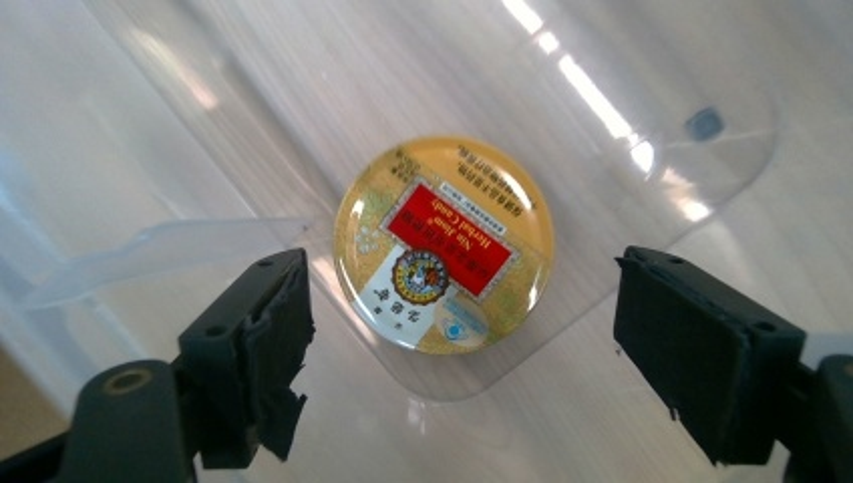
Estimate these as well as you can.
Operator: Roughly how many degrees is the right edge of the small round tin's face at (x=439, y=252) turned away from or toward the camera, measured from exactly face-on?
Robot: 3 degrees toward
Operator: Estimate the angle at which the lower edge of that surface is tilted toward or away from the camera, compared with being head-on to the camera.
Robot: 6 degrees away
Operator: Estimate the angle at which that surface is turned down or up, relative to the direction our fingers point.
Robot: 13 degrees up
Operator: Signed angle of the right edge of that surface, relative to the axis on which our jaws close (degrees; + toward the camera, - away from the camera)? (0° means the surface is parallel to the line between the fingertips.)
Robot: 5
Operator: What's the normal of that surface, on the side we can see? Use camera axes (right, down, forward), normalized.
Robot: x=-0.07, y=0.08, z=-0.99
